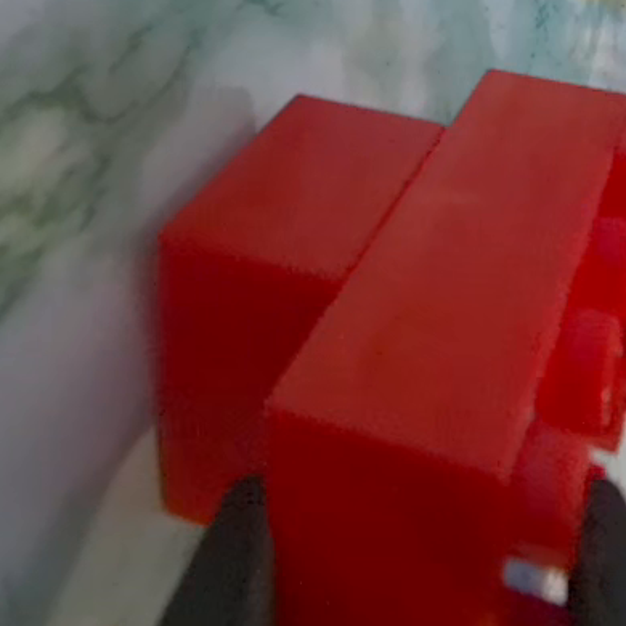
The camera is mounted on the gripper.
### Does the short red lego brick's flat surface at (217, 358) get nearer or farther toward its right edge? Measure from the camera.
Nearer.

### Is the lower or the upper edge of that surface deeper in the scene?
Lower.

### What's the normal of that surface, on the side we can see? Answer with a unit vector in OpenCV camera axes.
[-0.35, 0.47, -0.81]

